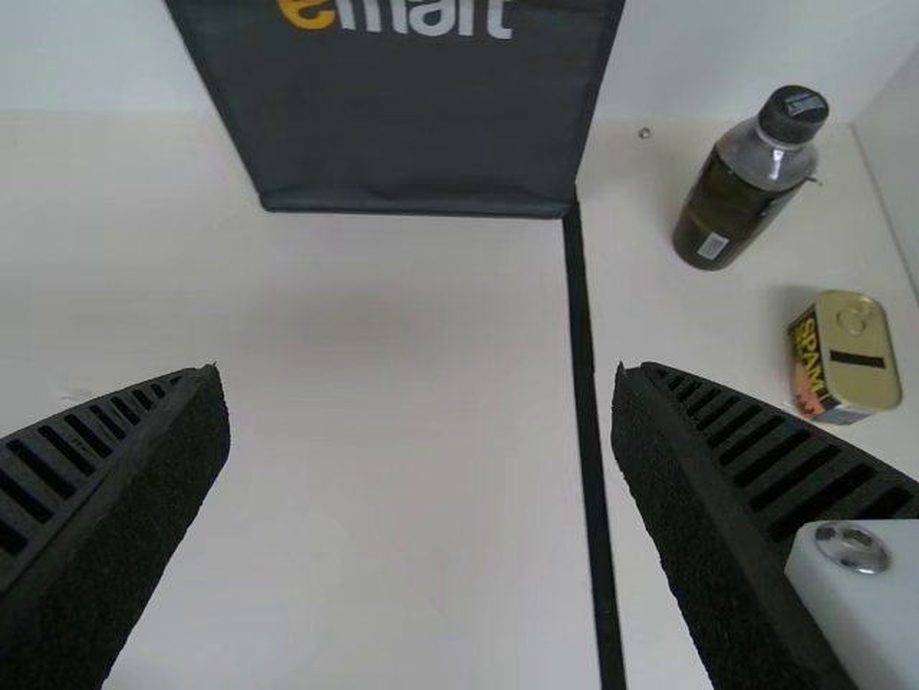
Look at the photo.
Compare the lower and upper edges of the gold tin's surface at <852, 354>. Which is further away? upper
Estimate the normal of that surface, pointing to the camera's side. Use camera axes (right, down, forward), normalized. (-0.02, -0.42, -0.91)
